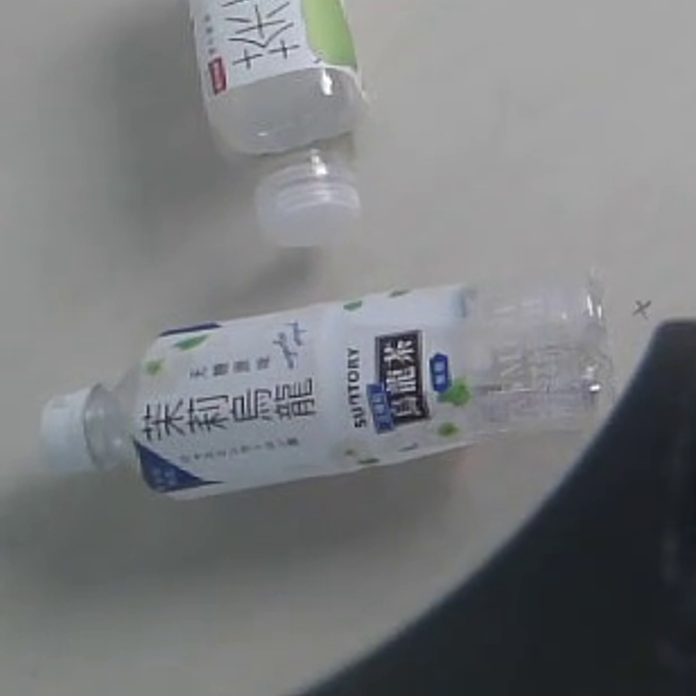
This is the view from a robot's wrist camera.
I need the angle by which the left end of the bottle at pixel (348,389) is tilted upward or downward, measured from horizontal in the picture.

down by 11 degrees

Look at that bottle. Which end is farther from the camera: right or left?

left

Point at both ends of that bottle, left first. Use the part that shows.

(43,446) and (606,340)

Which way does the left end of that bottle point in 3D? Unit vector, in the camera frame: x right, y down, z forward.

x=-0.96, y=0.15, z=0.25

